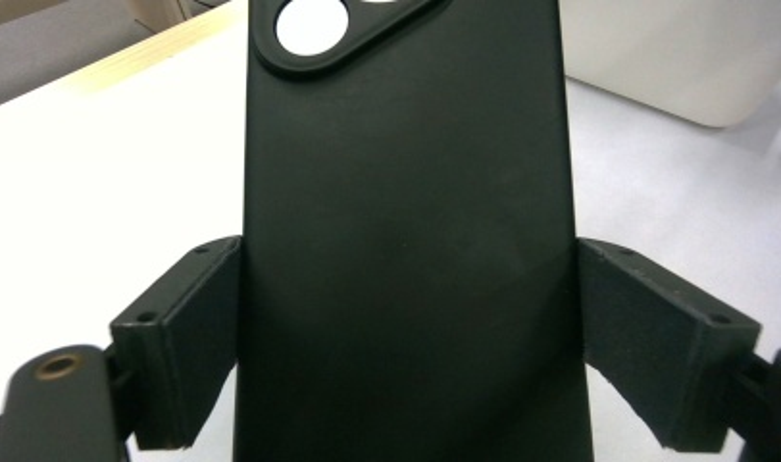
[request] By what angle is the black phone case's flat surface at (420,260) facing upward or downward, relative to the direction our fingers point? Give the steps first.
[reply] Normal (right, down, forward): (0.02, -0.06, -1.00)
Fingers: (-0.04, -0.30, 0.95)
Result: Upward by 21 degrees.
